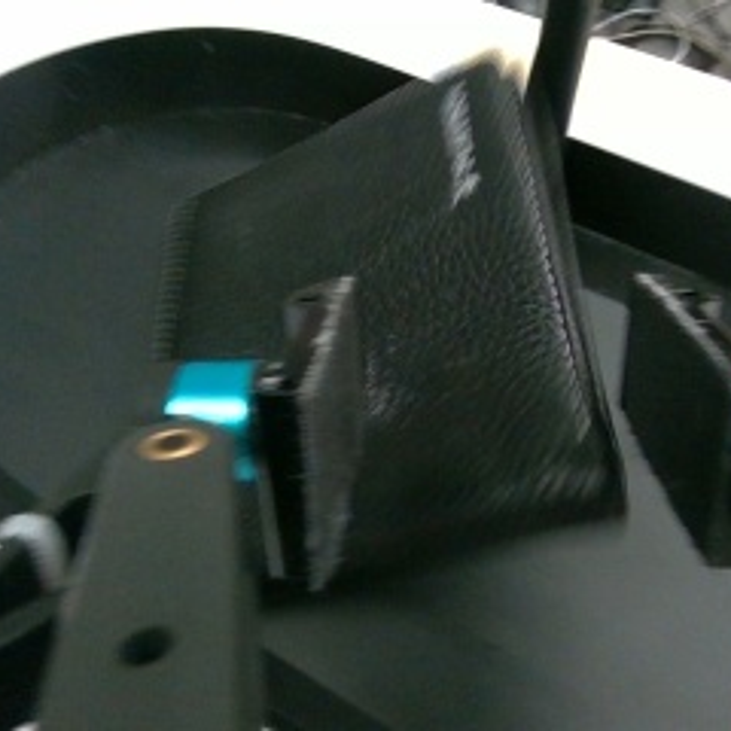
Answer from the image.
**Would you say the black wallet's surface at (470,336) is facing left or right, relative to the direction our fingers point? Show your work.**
Normal (right, down, forward): [-0.44, -0.35, -0.83]
Fingers: [0.10, -0.31, 0.95]
Result: Left

